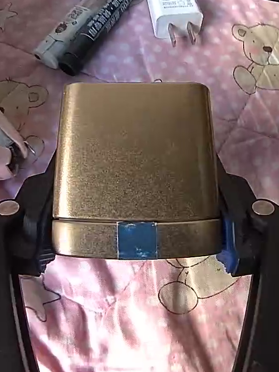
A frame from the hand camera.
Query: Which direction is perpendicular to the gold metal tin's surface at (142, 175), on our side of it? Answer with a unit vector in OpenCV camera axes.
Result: (0.05, -0.10, -0.99)
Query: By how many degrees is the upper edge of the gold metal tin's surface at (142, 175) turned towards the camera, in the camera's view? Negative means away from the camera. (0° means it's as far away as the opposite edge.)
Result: -7
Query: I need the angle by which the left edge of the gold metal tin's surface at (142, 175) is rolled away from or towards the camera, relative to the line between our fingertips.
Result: Towards by 1°.
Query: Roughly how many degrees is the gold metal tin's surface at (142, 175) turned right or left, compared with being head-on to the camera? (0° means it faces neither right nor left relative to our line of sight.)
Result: Right by 4°.
